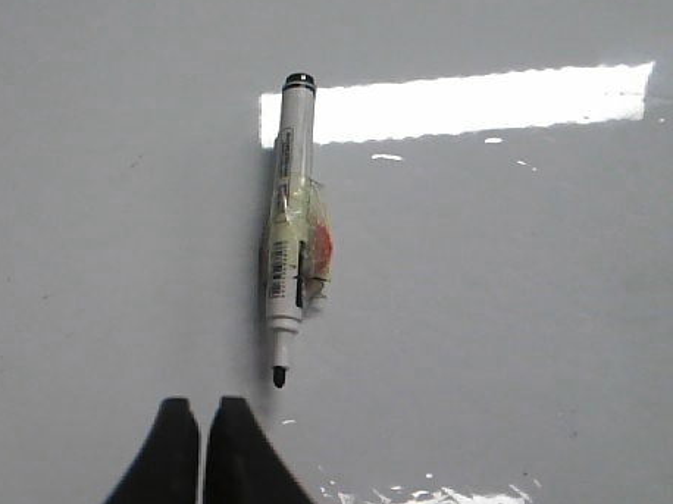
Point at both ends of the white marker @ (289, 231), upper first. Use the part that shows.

(299, 74) and (279, 387)

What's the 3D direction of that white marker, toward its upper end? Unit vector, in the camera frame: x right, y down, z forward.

(0.04, -0.94, 0.33)

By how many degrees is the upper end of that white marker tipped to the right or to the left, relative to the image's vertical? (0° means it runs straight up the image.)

to the right by 4°

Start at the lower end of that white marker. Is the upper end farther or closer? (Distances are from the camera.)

farther

